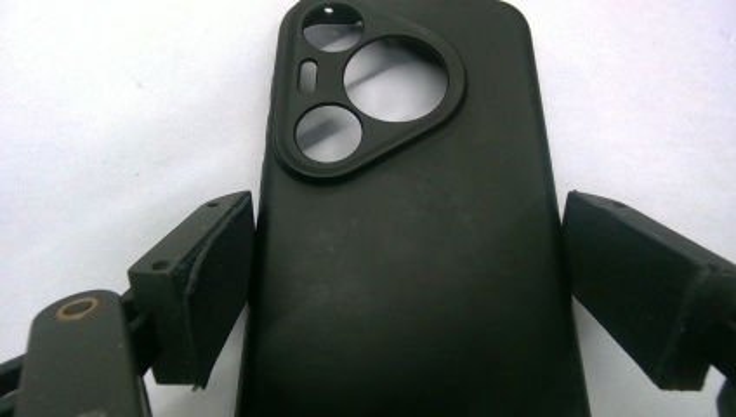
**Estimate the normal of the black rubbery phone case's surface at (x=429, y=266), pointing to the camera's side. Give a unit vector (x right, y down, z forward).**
x=-0.02, y=-0.27, z=-0.96

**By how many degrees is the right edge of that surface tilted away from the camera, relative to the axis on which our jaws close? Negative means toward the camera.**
-1

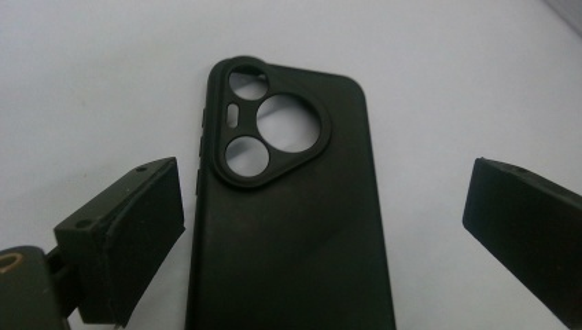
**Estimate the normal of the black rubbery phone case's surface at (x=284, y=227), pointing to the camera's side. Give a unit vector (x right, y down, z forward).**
x=0.27, y=-0.34, z=-0.90

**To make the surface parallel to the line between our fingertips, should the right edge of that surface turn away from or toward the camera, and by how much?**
turn it 15 degrees toward the camera

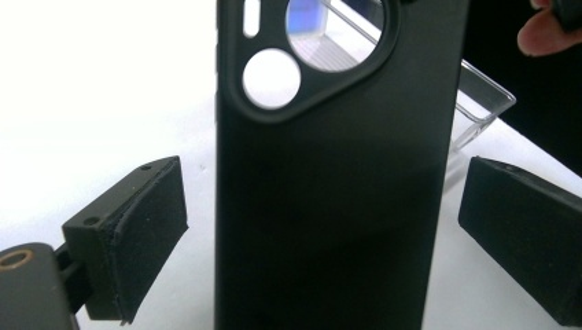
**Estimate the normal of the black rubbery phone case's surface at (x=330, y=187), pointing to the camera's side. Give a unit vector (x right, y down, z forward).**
x=0.02, y=0.20, z=-0.98

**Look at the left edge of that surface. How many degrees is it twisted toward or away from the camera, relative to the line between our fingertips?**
1 degree toward

